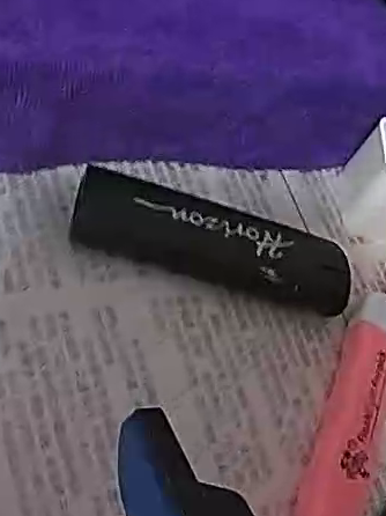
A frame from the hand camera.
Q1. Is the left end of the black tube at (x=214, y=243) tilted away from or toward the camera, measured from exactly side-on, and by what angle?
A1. toward the camera by 16°

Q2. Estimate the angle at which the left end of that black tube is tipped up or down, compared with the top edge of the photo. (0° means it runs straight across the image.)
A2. up by 18°

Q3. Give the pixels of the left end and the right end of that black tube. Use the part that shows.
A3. (x=74, y=199) and (x=352, y=288)

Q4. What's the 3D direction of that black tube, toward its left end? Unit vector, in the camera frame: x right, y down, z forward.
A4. (-0.93, -0.29, -0.23)

